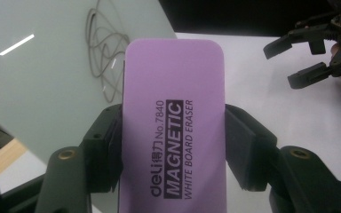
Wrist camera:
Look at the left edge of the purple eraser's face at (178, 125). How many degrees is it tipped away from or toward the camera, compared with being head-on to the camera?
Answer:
13° toward the camera.
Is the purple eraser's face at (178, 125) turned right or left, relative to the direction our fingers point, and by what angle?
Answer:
6° right.
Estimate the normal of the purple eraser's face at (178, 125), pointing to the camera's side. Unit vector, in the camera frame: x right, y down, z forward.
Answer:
[0.18, -0.08, -0.98]
